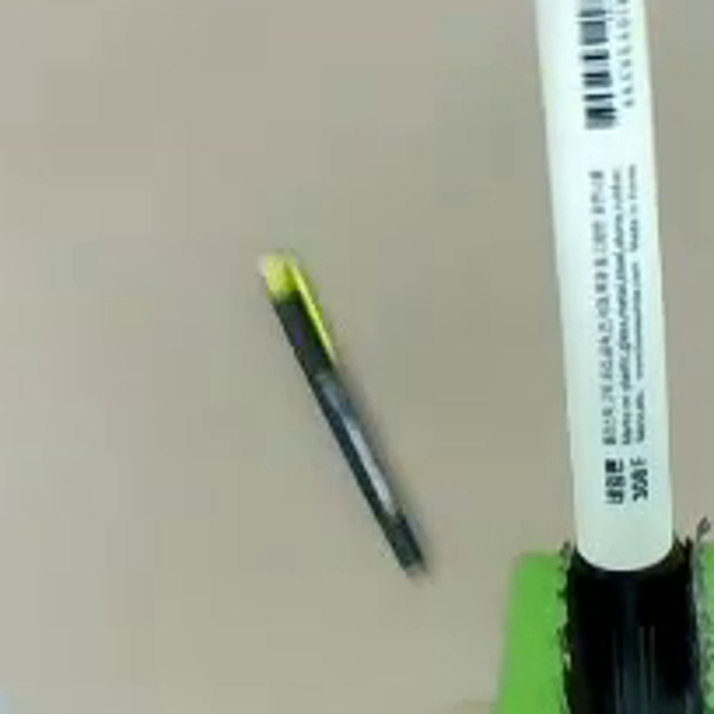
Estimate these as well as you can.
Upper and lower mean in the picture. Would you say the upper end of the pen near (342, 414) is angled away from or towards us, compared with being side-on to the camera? Towards us
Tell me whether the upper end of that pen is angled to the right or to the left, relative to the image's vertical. To the left
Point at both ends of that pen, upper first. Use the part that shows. (270, 253) and (416, 574)
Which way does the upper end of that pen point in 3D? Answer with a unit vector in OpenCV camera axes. [-0.39, -0.88, -0.28]
